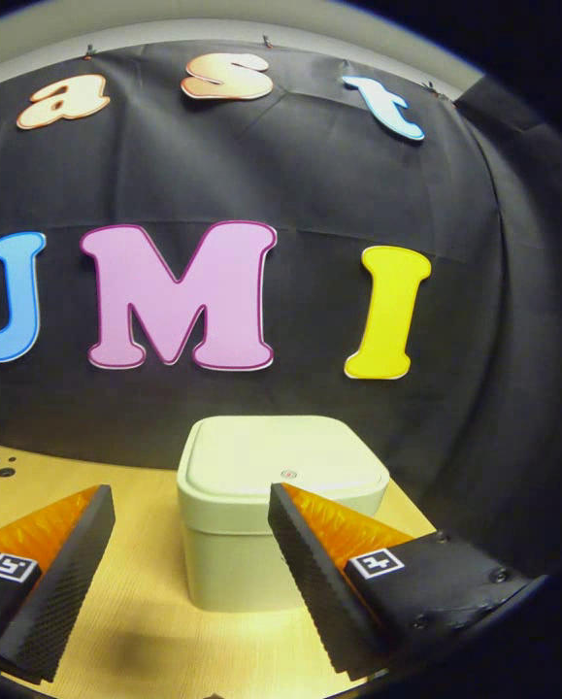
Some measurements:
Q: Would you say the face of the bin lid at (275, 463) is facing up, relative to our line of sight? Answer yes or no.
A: yes
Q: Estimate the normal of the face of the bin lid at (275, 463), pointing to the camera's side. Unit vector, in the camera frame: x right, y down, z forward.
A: [0.03, -0.99, -0.16]
